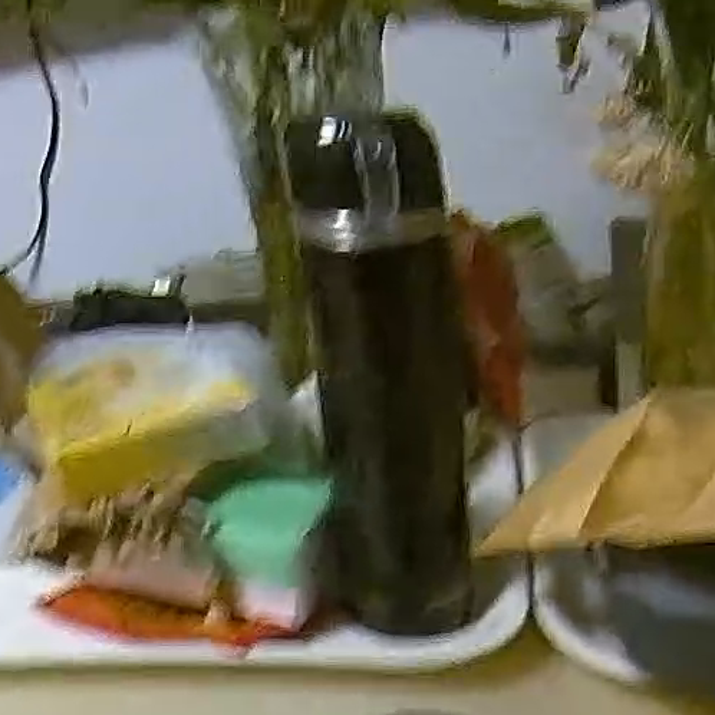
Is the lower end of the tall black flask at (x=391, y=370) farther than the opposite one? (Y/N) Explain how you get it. Ends: lower (x=403, y=634); upper (x=361, y=111)
Axis, upper to lower (right, down, forward): [0.05, 0.93, 0.36]
Result: Y
